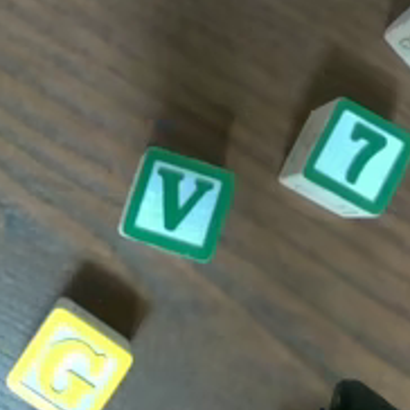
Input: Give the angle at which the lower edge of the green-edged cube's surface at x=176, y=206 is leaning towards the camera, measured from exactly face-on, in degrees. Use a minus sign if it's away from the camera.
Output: 1
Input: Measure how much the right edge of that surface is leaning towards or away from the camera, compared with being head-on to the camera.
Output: Away by 6 deg.
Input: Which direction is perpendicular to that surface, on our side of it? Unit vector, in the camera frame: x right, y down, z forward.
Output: (0.14, -0.02, -0.99)
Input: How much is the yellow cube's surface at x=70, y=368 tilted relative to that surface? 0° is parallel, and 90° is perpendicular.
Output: 1 deg.
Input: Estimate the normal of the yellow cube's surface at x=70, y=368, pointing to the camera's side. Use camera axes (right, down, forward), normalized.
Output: (0.16, -0.04, -0.99)
